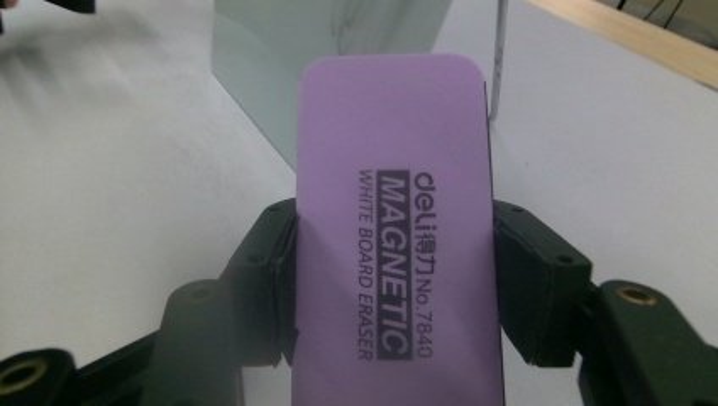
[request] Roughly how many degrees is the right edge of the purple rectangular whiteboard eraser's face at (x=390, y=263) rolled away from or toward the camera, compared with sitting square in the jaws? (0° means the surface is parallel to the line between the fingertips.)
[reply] 6 deg toward
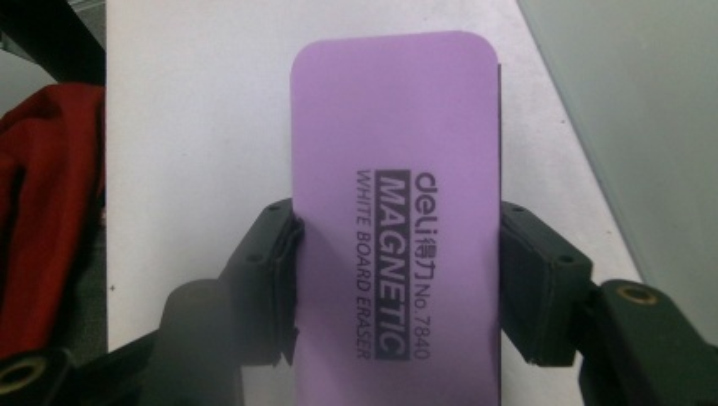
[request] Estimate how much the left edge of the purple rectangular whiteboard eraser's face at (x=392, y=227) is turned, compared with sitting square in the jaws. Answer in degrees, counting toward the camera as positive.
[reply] -10
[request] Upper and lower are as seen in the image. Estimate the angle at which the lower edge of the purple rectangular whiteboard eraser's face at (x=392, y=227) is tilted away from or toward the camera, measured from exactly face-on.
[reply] 6 deg away
